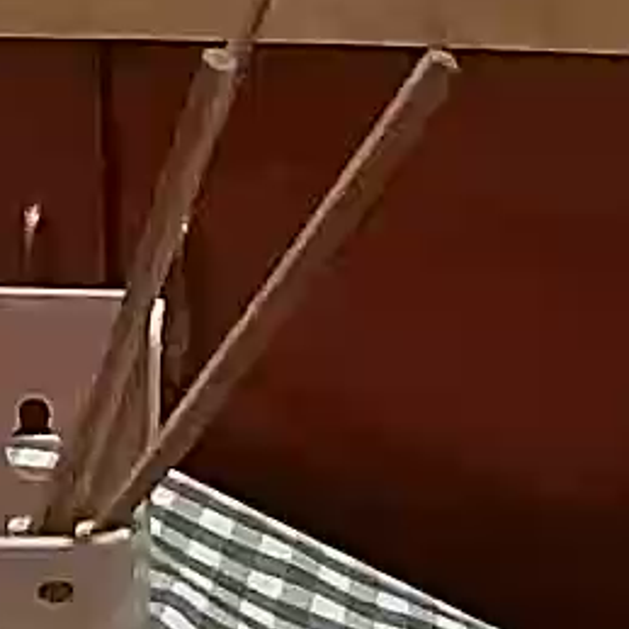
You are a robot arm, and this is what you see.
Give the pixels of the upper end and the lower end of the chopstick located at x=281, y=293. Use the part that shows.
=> x=446, y=53 and x=107, y=527
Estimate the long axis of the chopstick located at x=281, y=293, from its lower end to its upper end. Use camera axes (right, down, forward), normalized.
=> [0.54, -0.72, -0.45]
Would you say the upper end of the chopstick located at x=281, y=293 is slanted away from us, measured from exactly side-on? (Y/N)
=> N
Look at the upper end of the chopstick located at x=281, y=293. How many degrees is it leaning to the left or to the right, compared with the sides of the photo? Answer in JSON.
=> {"direction": "right", "degrees": 36}
